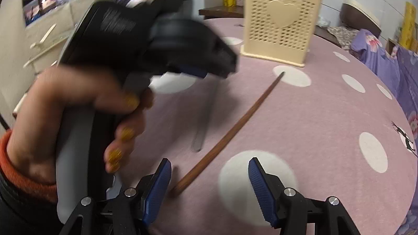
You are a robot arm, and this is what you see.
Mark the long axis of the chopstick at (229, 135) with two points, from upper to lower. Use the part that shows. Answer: (284, 71) and (171, 196)
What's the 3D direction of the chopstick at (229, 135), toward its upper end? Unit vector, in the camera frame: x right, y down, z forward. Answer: (0.63, -0.56, 0.54)
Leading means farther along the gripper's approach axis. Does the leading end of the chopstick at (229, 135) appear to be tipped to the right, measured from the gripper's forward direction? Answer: yes
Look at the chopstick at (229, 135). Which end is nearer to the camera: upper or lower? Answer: the lower end
